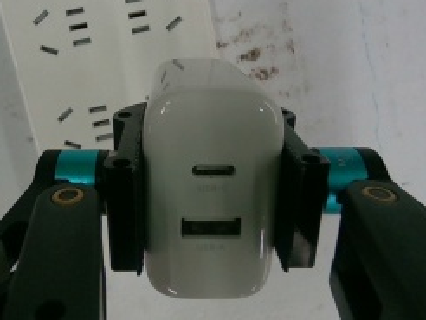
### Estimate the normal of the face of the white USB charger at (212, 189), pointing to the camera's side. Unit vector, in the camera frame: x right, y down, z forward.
x=0.13, y=0.34, z=-0.93

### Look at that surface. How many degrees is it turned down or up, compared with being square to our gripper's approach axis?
up by 5°

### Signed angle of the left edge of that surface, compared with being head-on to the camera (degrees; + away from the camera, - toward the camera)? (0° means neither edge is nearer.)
-8

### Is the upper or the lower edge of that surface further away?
lower

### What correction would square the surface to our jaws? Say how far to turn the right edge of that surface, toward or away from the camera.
0°

